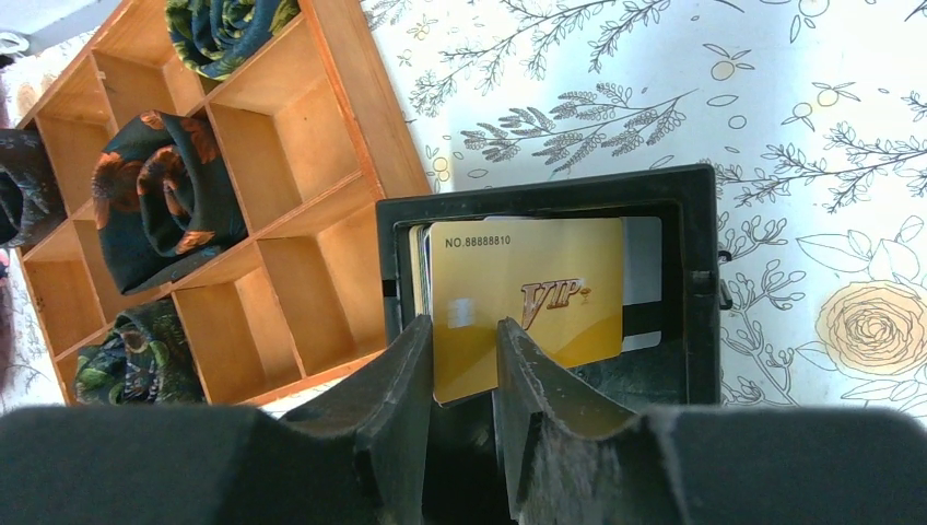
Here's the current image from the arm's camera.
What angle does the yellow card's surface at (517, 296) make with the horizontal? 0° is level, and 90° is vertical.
53 deg
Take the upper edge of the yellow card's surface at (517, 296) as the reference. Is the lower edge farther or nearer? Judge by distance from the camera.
Farther
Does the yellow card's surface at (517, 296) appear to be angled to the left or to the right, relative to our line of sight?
Right
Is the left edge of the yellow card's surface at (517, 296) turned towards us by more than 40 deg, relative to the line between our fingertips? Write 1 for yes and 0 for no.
0
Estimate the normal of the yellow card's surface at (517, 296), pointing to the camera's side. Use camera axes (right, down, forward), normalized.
x=0.46, y=0.07, z=-0.88
